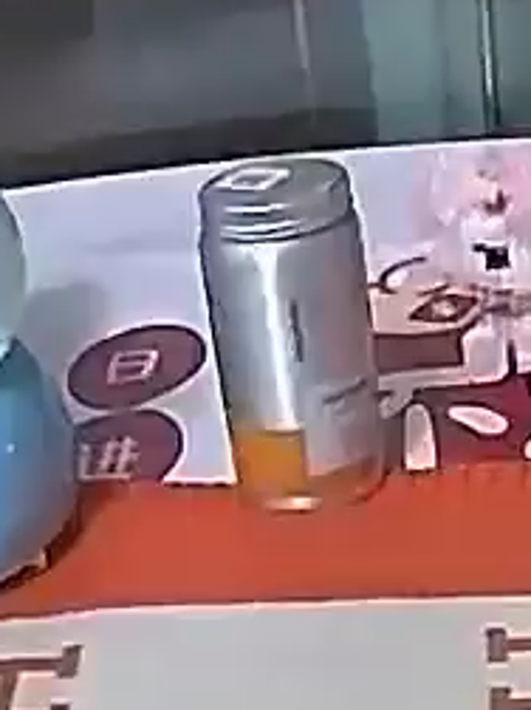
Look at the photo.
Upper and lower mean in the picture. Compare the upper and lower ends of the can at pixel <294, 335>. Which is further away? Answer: the lower end
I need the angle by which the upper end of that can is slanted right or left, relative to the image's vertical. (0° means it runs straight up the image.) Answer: left by 9 degrees
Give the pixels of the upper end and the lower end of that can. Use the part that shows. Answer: <267, 162> and <322, 508>
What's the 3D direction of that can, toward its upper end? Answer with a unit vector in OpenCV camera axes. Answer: x=-0.17, y=-0.92, z=-0.36
